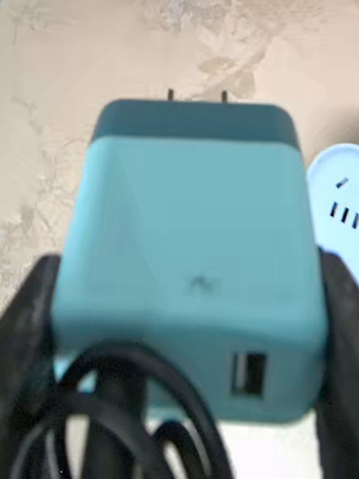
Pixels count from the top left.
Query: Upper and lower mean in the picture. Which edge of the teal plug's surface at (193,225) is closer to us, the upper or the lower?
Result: Lower
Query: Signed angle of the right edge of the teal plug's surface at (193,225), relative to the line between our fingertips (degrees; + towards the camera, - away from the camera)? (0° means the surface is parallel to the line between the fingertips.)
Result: 0
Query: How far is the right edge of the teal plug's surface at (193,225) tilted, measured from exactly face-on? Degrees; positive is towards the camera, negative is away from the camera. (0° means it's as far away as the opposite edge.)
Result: 0
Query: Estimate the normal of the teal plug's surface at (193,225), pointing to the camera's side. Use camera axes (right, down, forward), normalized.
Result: [-0.01, -0.57, -0.82]
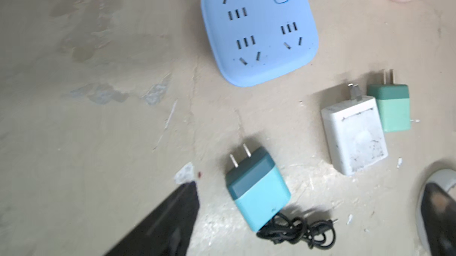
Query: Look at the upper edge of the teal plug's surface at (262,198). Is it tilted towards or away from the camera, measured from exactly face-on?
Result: Towards
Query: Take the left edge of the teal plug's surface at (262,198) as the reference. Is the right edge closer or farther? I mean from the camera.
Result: Farther
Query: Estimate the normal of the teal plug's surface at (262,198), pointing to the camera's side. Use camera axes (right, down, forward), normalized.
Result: [0.11, 0.22, -0.97]
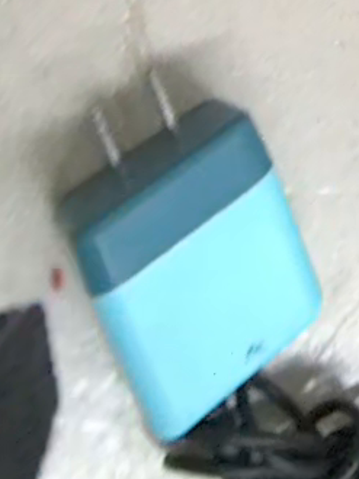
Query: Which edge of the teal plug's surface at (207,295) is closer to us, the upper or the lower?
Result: Upper
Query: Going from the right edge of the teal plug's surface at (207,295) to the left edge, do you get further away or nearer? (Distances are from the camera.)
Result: Nearer
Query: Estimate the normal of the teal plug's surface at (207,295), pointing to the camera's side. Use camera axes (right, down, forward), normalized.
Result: [0.31, 0.26, -0.91]
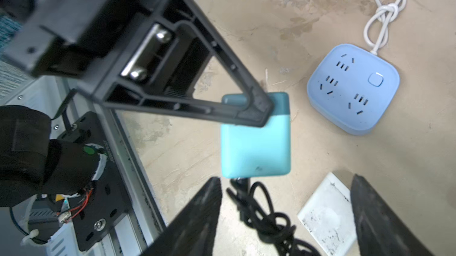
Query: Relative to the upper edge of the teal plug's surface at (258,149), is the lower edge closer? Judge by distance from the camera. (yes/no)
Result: No
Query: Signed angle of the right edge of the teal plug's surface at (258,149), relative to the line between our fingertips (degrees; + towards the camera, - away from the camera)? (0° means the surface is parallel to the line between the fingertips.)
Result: -3
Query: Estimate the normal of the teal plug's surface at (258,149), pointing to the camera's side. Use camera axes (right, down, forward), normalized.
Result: [-0.21, 0.12, -0.97]
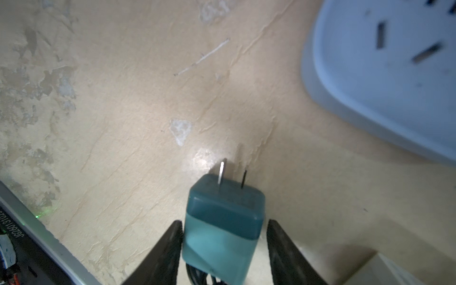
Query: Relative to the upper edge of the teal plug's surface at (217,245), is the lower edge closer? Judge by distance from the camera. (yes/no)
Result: No
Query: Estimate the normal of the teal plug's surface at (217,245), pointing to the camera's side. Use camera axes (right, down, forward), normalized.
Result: [-0.20, 0.20, -0.96]
